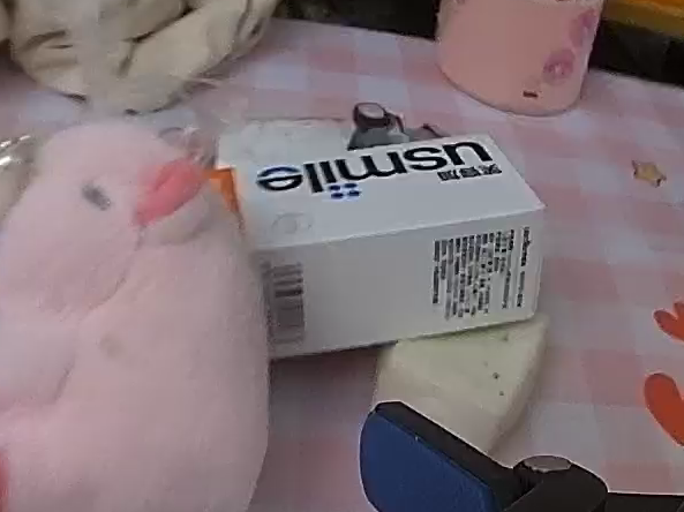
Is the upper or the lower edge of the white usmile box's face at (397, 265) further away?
lower
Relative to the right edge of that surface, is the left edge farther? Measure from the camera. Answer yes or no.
no
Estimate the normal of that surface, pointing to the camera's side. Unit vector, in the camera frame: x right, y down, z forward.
[0.18, 0.47, -0.86]
